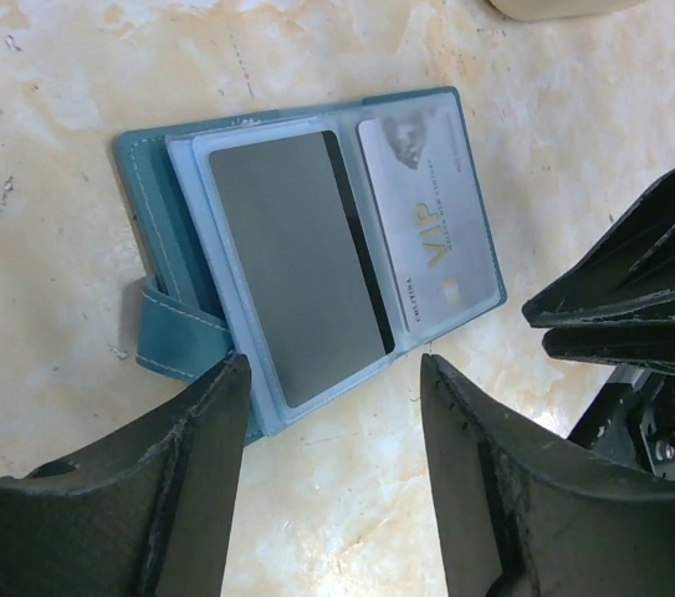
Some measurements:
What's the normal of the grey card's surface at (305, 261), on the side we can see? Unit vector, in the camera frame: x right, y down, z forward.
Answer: x=0.64, y=-0.03, z=-0.77
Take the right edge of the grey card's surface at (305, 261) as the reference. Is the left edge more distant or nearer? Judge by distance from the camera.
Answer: Nearer.
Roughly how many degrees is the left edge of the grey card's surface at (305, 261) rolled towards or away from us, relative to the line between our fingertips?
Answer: Towards by 39 deg.
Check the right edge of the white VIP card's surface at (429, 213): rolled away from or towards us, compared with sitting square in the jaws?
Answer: Away.
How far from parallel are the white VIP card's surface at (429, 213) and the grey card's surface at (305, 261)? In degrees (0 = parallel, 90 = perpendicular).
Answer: 7 deg.
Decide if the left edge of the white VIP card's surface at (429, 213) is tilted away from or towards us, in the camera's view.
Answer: Towards.
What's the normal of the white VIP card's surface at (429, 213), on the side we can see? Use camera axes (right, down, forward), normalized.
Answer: x=0.54, y=0.00, z=-0.84
